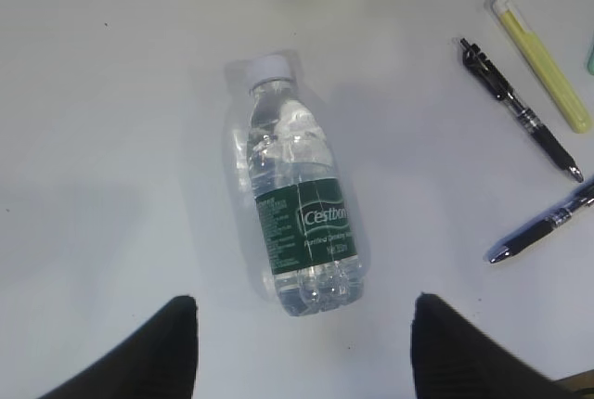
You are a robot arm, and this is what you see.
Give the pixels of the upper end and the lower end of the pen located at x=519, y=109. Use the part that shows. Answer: x=458, y=42 and x=582, y=180
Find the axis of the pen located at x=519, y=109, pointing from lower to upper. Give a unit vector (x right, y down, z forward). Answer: (-0.66, -0.75, 0.03)
